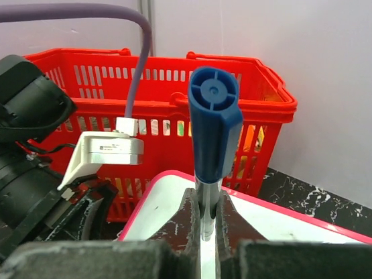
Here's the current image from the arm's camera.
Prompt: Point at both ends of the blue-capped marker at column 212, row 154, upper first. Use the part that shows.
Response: column 221, row 67 and column 204, row 240

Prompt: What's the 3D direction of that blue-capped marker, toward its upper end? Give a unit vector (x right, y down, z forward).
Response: [-0.04, -0.56, -0.83]

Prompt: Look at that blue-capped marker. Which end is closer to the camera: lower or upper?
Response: upper

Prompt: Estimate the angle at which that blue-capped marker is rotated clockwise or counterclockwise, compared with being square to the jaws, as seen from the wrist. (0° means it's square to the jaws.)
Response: 3 deg clockwise

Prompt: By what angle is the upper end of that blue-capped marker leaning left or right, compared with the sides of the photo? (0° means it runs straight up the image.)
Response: 6 deg right

